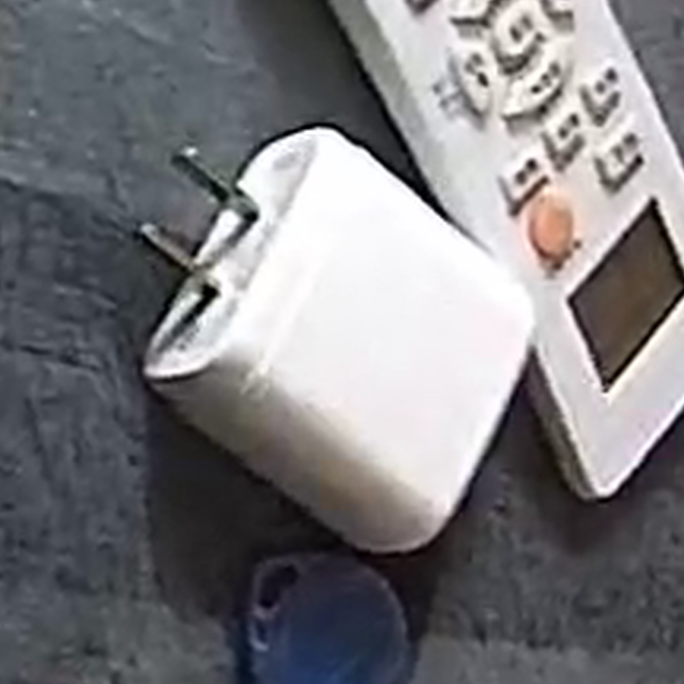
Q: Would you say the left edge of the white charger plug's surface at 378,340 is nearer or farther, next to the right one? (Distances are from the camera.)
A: Nearer.
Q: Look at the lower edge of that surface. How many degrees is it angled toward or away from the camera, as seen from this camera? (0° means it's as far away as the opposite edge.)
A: 3° toward.
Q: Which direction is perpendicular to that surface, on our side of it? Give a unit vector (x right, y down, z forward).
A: (0.53, -0.04, -0.85)
